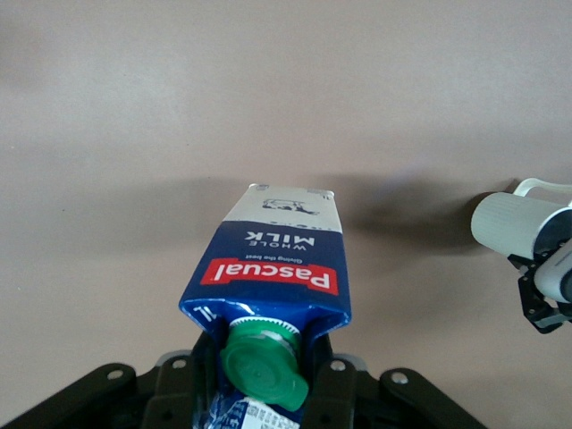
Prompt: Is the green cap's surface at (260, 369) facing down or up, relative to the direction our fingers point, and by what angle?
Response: down by 17°

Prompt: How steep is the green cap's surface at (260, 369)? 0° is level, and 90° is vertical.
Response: 14°

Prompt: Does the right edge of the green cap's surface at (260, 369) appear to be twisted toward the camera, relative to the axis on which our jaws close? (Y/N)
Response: Y

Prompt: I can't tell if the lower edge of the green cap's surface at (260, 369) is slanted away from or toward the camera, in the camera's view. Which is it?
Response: away from the camera

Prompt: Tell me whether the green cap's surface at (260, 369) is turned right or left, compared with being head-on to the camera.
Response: left

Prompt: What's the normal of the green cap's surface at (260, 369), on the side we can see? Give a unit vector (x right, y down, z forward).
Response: x=-0.23, y=0.36, z=-0.90

